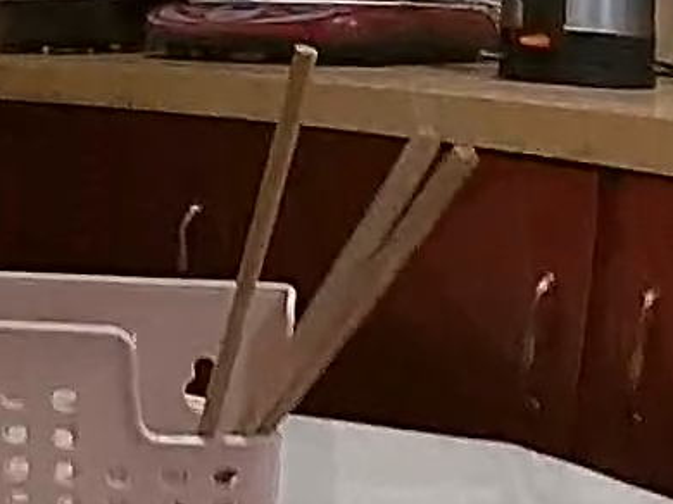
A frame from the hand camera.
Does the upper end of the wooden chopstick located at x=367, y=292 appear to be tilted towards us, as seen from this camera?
yes
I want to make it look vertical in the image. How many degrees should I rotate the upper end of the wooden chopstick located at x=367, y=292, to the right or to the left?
turn it left by 37°
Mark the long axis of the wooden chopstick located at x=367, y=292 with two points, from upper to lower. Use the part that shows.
x=472, y=148 and x=258, y=433
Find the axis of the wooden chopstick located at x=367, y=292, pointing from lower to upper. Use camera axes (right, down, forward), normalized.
[0.49, -0.70, -0.52]
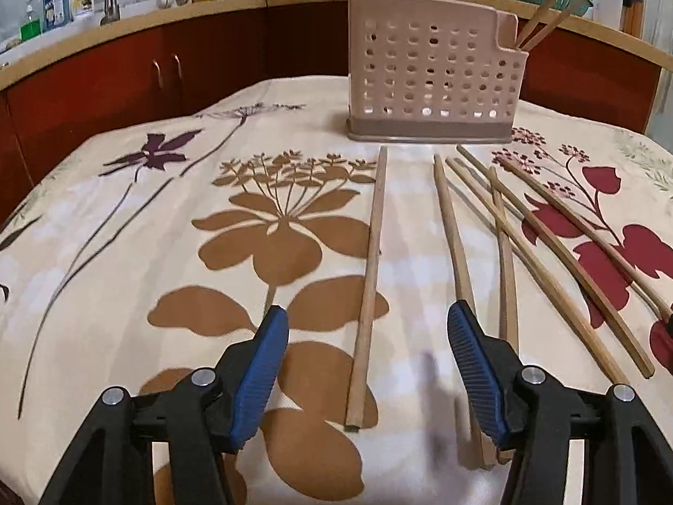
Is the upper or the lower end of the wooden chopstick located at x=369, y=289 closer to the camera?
lower
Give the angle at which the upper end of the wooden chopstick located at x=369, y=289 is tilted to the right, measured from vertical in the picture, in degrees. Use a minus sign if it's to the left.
6
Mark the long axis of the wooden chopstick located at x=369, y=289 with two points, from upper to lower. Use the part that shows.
x=383, y=146 and x=352, y=431
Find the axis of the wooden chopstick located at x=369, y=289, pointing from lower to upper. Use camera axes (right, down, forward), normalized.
[0.15, -0.69, 0.71]
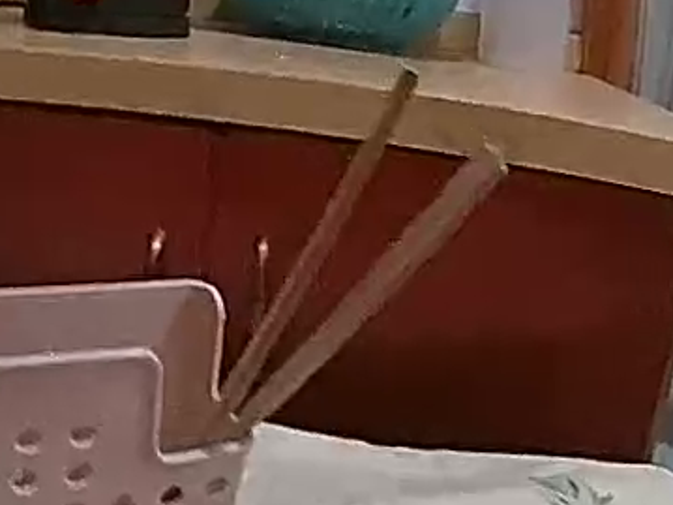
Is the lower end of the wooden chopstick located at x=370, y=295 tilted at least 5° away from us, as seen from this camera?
yes
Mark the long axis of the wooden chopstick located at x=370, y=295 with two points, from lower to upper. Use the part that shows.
x=234, y=434 and x=500, y=153
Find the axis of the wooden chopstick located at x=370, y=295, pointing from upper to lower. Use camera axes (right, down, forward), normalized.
[-0.67, 0.70, 0.25]
